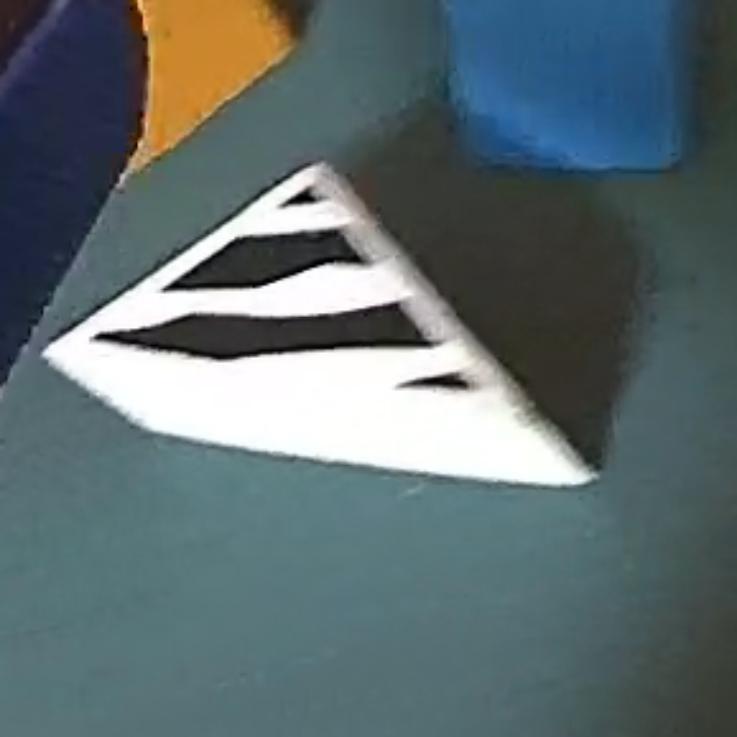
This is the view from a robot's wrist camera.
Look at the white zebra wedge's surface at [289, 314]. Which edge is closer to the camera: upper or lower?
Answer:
the lower edge
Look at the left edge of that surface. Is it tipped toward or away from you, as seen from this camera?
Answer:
away from me
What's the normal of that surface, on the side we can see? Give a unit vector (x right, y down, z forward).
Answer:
(-0.33, -0.28, -0.90)
